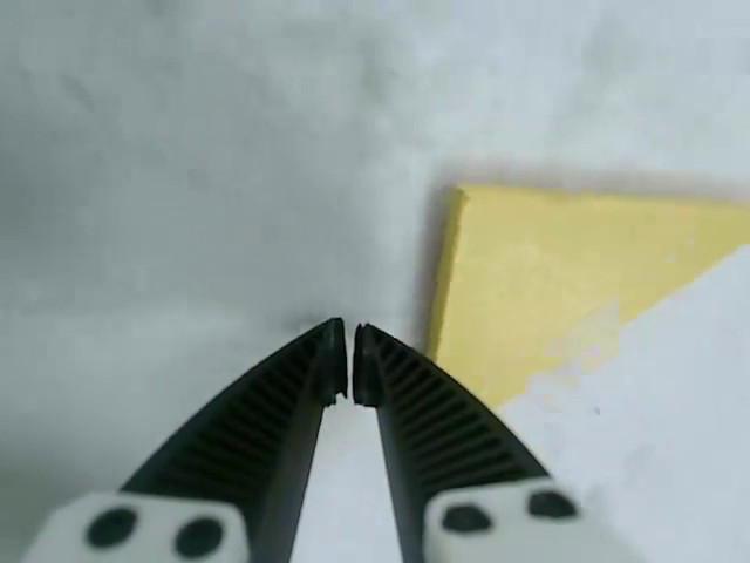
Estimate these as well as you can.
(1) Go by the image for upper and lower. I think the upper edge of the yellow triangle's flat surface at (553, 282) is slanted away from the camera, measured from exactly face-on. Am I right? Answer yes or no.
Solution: No
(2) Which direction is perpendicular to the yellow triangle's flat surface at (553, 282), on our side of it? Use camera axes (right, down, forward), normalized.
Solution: (0.04, 0.42, -0.91)
